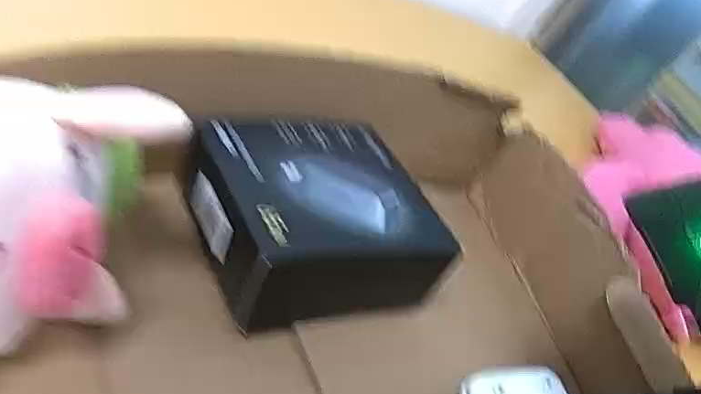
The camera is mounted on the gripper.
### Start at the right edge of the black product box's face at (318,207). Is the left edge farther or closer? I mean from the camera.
closer

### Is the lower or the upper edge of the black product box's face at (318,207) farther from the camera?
upper

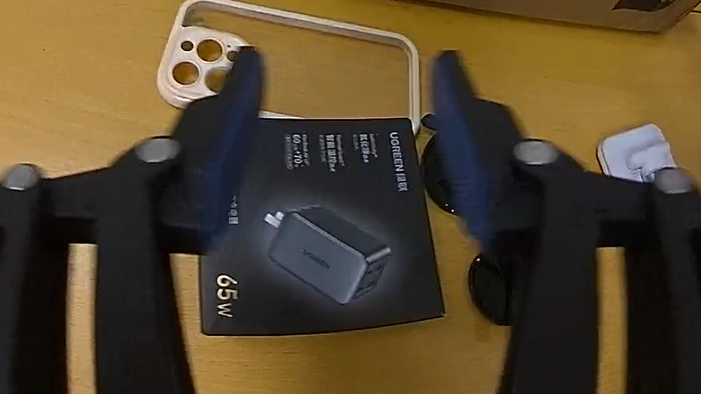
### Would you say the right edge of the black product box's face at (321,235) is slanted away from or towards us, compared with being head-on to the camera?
away

